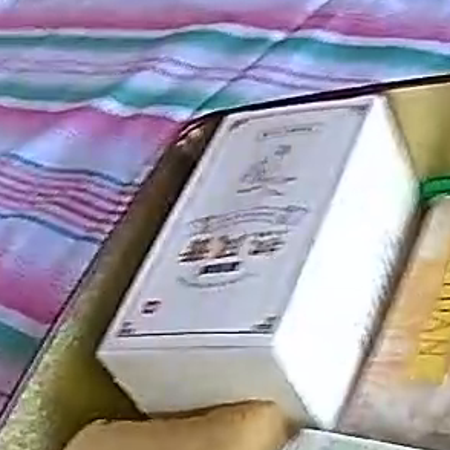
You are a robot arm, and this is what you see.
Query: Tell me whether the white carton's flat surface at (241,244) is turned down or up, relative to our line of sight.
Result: up
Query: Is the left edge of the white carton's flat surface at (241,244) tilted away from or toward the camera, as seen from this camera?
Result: away
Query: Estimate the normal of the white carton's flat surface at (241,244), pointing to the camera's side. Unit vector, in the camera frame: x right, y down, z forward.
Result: x=-0.43, y=-0.72, z=-0.55
